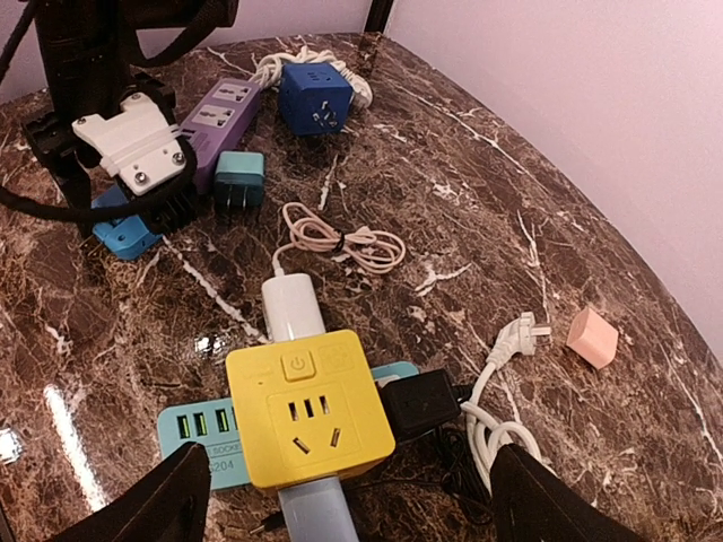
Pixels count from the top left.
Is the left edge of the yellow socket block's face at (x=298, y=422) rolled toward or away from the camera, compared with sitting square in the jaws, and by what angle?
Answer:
10 degrees toward
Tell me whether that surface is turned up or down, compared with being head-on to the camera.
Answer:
up
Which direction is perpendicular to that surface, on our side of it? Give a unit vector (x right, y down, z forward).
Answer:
(0.19, -0.58, -0.79)
